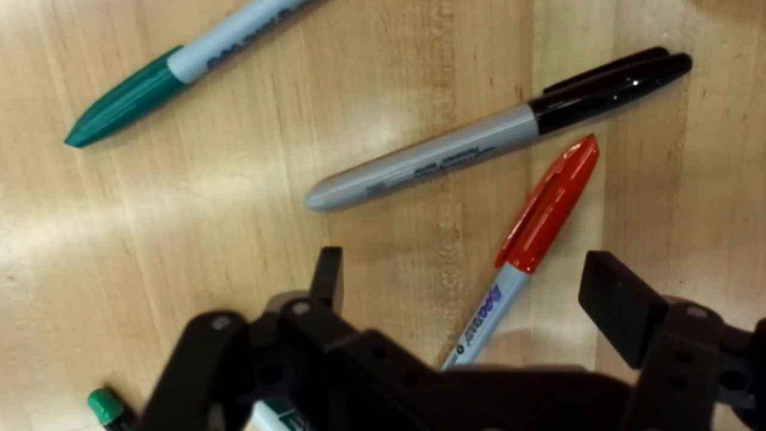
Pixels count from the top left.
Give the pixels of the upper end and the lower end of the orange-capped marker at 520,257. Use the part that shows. 592,134 and 452,375
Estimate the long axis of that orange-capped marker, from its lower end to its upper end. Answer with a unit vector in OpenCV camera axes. (0.41, -0.88, -0.25)
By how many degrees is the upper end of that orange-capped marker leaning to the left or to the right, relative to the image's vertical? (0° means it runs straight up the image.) 30° right.
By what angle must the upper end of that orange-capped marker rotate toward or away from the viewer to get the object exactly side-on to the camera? Turn it 12° away from the viewer.
